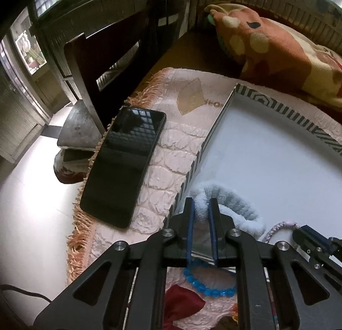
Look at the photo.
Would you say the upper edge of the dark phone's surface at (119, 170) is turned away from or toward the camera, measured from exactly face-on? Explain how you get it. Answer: Normal (right, down, forward): (-0.08, -0.34, -0.94)
Result: away from the camera
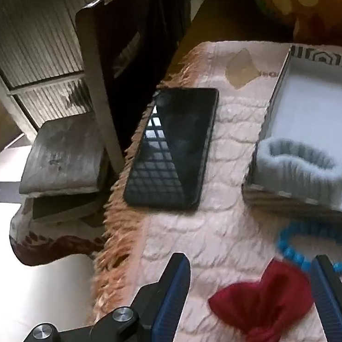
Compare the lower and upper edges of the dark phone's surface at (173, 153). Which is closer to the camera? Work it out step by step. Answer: Normal (right, down, forward): (-0.21, -0.55, -0.81)
Result: the lower edge
